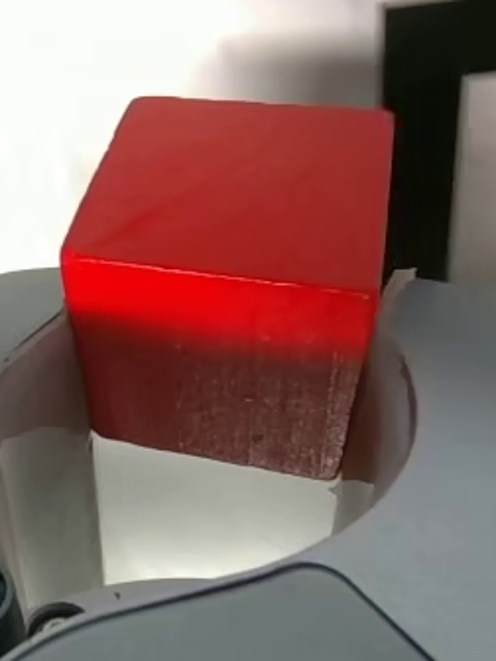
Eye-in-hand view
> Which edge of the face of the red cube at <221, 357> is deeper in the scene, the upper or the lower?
Lower
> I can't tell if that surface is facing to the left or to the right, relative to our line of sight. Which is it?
Left
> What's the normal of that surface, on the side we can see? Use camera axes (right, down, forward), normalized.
x=-0.13, y=0.61, z=-0.78
